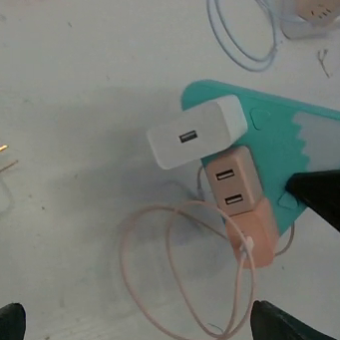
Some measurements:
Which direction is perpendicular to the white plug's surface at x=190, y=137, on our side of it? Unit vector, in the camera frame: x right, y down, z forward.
[-0.24, 0.19, -0.95]
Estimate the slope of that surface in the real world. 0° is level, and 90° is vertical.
58°
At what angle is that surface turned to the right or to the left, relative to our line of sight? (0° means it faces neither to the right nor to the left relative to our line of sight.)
Left by 11°
